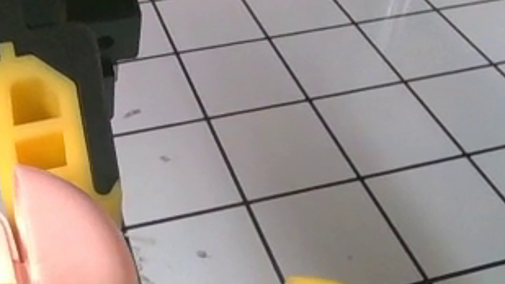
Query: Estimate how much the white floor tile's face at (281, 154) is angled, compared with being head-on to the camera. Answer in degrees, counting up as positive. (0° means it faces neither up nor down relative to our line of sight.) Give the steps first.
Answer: Normal (right, down, forward): x=0.10, y=-0.70, z=-0.71
Result: 44
